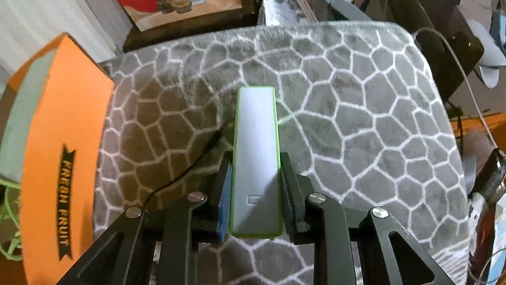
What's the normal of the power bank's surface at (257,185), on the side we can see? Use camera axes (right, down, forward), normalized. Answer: [-0.07, -0.49, -0.87]
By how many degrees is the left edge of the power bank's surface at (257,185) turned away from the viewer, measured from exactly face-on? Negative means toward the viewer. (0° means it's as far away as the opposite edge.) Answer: 3
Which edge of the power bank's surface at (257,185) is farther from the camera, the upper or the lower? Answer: Upper
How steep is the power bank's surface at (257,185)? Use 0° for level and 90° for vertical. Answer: 12 degrees
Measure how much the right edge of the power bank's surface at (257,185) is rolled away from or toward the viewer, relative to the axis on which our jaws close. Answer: Toward by 4 degrees
